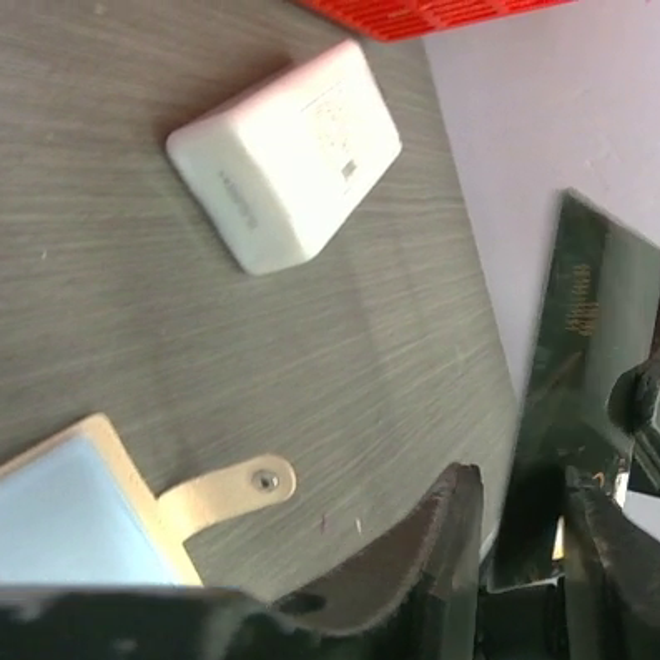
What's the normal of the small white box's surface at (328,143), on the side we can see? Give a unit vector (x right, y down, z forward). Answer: (0.81, -0.20, -0.55)
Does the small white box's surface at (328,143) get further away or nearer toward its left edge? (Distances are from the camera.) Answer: nearer
